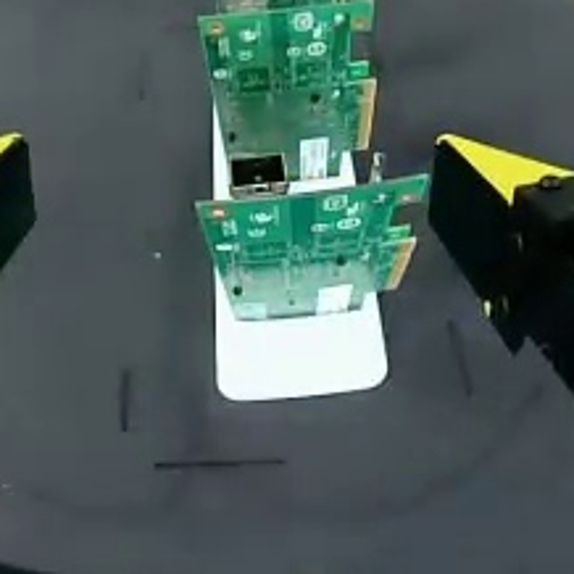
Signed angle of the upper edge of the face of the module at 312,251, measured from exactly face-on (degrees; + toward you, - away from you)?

66

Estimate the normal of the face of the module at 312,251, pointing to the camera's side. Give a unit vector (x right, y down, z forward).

x=0.09, y=0.93, z=-0.35

